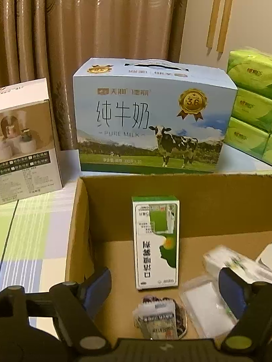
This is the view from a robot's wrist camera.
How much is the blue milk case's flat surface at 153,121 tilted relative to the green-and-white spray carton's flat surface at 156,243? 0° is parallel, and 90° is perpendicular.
35°.
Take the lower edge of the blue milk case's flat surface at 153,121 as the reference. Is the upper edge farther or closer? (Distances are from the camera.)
Closer.
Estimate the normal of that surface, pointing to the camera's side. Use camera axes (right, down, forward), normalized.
x=-0.06, y=0.63, z=-0.77
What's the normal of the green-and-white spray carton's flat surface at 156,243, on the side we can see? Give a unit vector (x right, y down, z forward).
x=0.08, y=0.09, z=-0.99
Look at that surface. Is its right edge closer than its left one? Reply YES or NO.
NO
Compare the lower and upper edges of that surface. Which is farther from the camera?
The lower edge.
